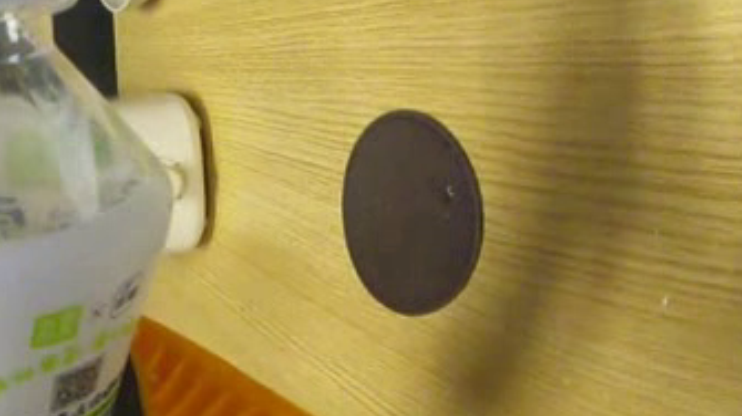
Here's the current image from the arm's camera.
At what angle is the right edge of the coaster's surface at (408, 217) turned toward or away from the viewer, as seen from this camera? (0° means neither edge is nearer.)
Toward by 51°

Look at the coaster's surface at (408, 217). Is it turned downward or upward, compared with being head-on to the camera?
Down

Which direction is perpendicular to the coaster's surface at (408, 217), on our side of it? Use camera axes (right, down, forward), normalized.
(-0.79, 0.15, -0.59)

